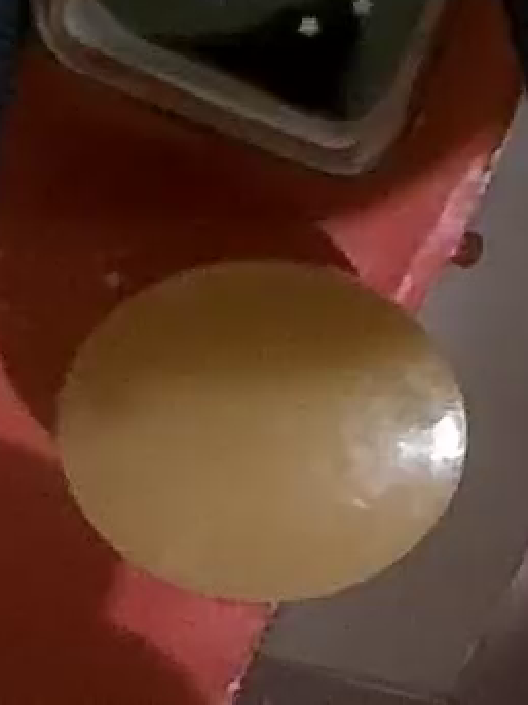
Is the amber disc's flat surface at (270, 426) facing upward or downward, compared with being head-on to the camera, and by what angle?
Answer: Down by 22°
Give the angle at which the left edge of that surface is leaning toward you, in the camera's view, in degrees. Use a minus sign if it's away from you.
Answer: -2
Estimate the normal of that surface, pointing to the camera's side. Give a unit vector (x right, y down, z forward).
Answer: x=-0.04, y=0.33, z=-0.94
